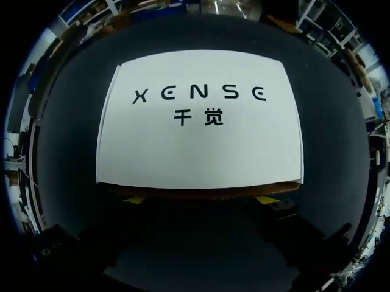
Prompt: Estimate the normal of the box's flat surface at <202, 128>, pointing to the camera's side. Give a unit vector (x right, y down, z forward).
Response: [-0.05, -0.15, -0.99]

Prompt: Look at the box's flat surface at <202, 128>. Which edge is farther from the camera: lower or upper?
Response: the upper edge

